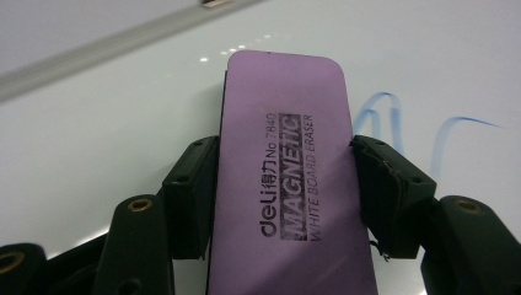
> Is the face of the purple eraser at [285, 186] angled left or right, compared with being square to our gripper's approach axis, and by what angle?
7 degrees right
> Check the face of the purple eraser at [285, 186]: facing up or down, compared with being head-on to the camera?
Up
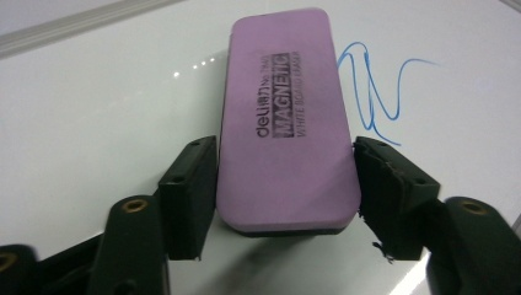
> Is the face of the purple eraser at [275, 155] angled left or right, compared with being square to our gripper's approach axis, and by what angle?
5 degrees left
